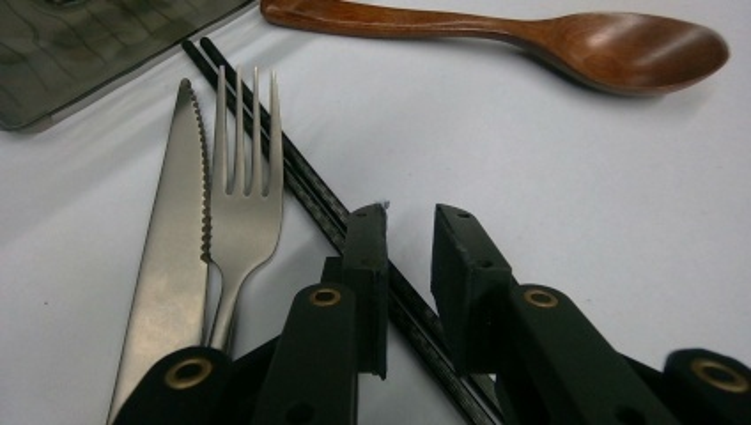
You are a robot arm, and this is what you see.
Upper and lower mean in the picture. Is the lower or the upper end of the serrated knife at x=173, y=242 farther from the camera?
upper
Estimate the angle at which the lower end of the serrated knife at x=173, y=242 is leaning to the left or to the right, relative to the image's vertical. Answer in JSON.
{"direction": "left", "degrees": 9}
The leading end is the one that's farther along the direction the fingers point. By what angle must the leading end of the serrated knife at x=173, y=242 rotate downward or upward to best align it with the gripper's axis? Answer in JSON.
{"turn": "down", "degrees": 49}
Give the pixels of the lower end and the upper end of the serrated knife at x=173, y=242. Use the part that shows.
x=145, y=419 and x=199, y=83
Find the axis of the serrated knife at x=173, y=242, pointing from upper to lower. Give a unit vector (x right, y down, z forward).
x=0.06, y=0.92, z=-0.40
